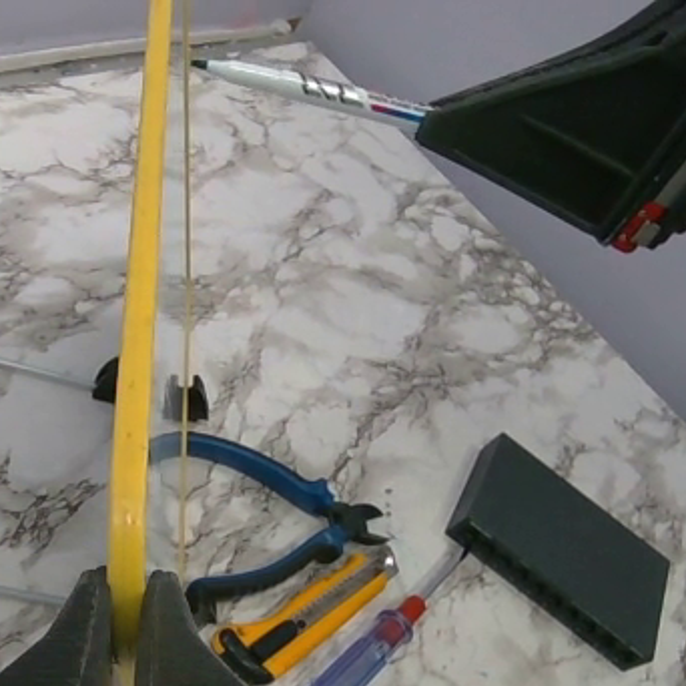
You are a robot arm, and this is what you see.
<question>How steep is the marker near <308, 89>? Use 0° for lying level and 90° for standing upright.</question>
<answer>12 degrees</answer>
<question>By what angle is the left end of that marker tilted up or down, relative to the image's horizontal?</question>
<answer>up by 14 degrees</answer>
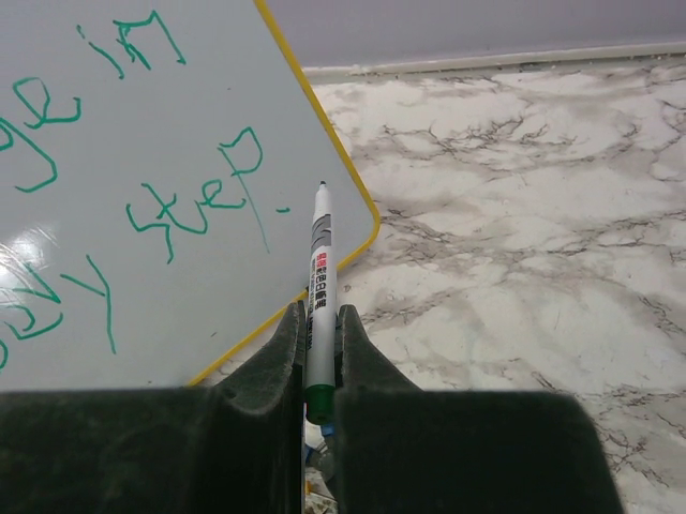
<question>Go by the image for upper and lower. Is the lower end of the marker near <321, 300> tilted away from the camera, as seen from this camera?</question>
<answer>no</answer>
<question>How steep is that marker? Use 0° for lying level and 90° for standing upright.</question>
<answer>24 degrees</answer>
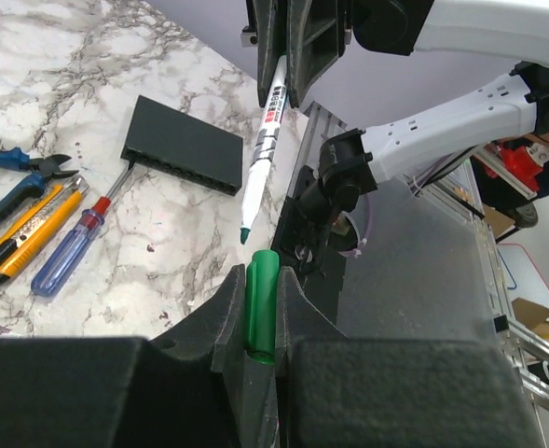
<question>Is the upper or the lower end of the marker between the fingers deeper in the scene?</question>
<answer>upper</answer>
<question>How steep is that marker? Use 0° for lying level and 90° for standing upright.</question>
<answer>9 degrees</answer>
